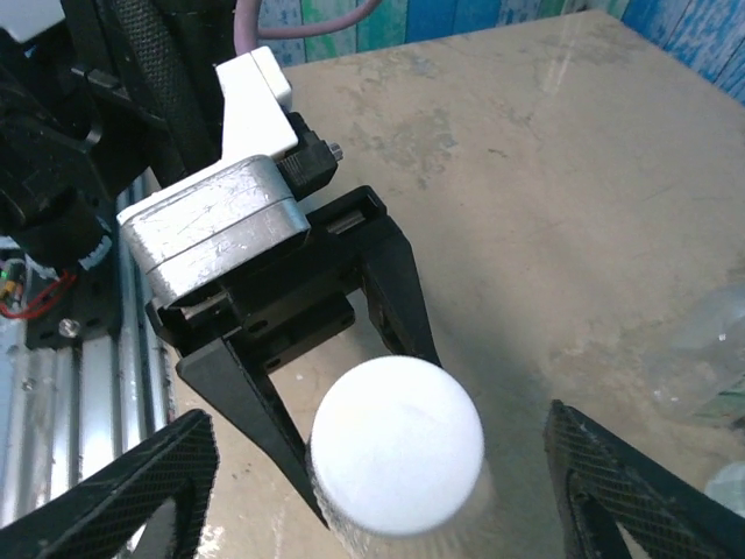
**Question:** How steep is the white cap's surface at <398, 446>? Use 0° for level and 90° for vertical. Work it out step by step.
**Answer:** Normal (right, down, forward): [-0.03, -0.47, -0.88]
Up: [0.00, -0.58, -0.81]
Result: 8°

